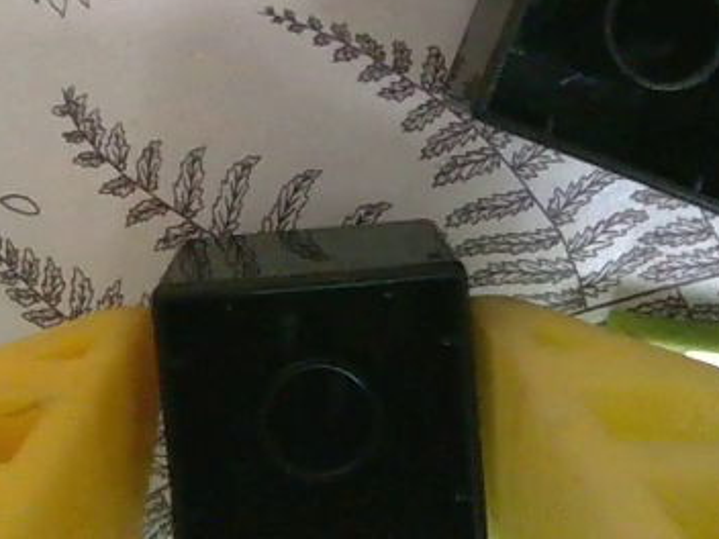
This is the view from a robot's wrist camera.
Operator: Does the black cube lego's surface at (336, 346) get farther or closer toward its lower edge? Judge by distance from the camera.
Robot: Farther
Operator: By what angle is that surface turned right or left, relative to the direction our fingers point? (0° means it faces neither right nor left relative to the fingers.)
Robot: 0 degrees
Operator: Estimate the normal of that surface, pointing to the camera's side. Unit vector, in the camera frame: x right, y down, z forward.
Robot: (0.06, 0.27, -0.96)
